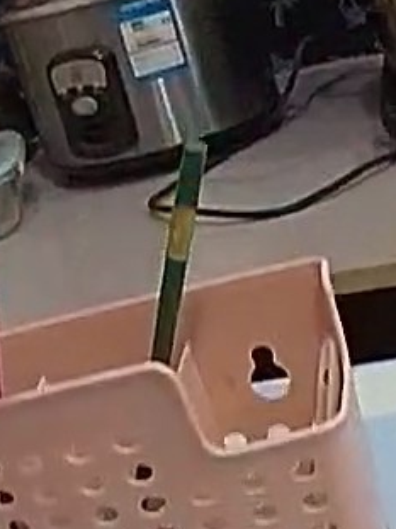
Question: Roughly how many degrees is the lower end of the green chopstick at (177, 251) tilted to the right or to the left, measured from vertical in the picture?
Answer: Left by 9°.

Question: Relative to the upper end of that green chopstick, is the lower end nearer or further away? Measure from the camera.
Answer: Further away.

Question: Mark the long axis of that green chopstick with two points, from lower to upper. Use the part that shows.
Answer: (160, 364) and (194, 138)

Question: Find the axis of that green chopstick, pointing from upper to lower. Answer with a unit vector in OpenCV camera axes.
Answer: x=-0.14, y=0.87, z=0.48

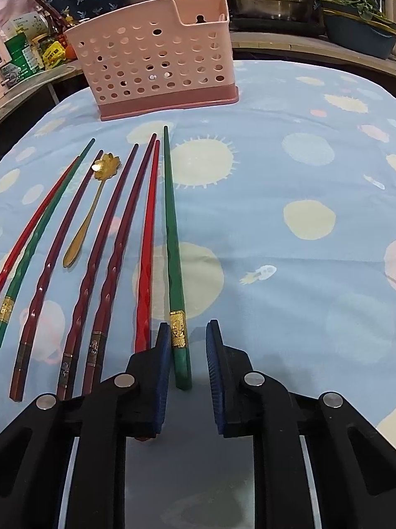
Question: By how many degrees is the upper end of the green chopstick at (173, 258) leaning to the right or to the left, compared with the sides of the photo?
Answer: Left by 4°.

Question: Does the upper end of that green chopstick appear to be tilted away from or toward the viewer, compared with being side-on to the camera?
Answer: Away.

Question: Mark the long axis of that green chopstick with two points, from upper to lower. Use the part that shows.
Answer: (165, 125) and (184, 390)

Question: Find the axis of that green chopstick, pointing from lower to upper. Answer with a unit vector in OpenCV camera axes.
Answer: x=-0.11, y=-0.84, z=0.54

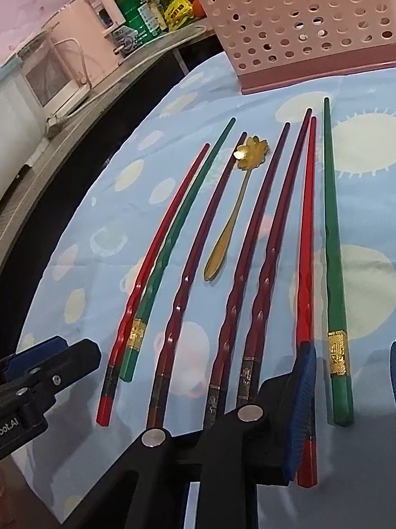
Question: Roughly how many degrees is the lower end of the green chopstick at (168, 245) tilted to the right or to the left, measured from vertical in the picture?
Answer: Left by 23°.

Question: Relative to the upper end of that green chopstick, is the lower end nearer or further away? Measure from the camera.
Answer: Nearer.

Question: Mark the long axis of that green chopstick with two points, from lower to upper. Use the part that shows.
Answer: (124, 381) and (234, 117)

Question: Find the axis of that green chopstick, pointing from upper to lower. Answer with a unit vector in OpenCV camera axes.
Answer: x=-0.32, y=0.86, z=-0.39

